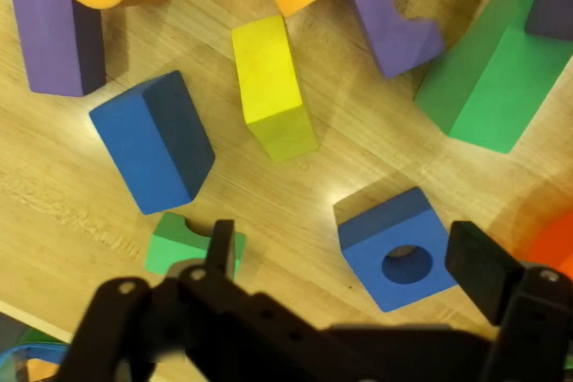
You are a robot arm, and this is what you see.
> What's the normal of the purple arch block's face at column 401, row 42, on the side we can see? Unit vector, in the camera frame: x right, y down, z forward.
[-0.06, 0.44, -0.89]
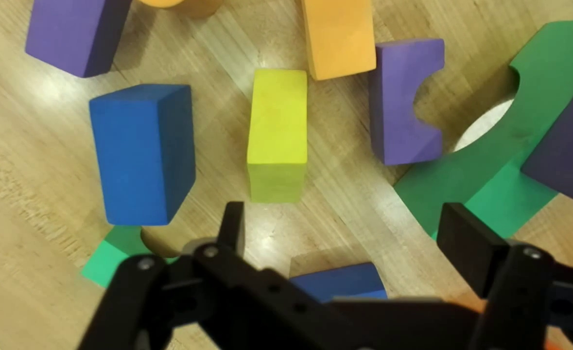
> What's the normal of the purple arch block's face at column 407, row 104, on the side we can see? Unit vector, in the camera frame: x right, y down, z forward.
[0.01, 0.33, -0.94]
